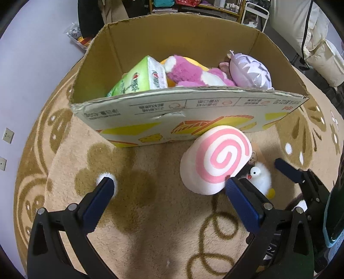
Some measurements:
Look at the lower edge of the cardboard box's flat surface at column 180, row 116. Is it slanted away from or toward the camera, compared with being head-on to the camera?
away
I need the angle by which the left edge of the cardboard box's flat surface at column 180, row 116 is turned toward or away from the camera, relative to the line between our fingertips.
8° toward
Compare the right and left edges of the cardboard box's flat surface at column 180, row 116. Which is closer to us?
left
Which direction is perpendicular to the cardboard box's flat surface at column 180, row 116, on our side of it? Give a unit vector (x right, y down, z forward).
x=0.14, y=0.95, z=-0.27
